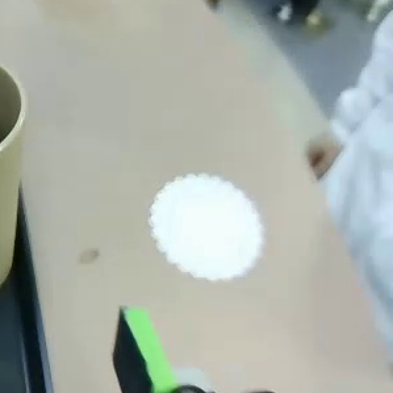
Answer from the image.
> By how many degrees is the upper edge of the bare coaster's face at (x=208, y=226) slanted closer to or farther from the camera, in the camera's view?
33° farther
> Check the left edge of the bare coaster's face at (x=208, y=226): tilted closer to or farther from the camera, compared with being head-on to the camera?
closer
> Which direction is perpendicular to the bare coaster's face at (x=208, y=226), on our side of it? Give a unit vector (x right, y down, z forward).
x=0.28, y=-0.57, z=-0.77
